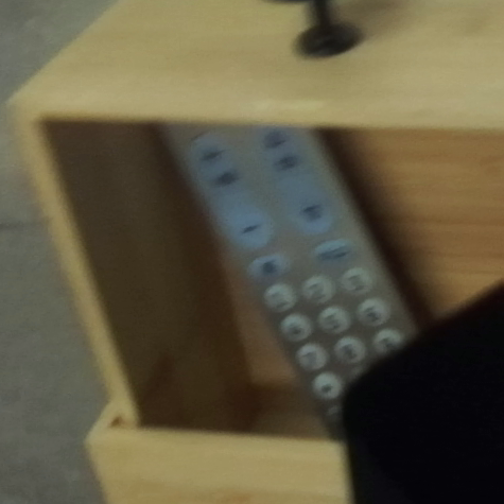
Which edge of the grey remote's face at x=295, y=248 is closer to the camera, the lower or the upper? upper
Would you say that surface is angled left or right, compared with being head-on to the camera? left
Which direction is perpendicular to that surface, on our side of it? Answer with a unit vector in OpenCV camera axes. [-0.40, 0.54, -0.74]
